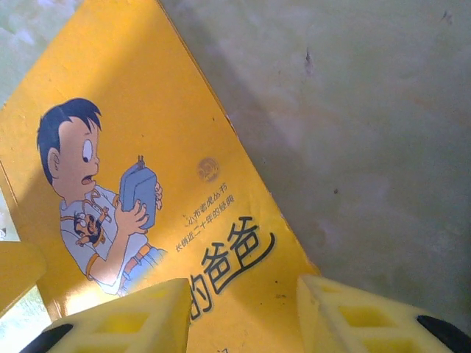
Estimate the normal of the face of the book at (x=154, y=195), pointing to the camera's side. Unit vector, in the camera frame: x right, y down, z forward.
[-0.40, 0.00, -0.91]
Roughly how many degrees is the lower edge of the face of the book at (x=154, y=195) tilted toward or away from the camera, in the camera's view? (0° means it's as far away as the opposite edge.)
4 deg away from the camera
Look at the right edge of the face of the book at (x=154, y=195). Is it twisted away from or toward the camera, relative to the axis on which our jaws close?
Toward the camera
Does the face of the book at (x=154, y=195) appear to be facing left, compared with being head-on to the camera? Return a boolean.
True
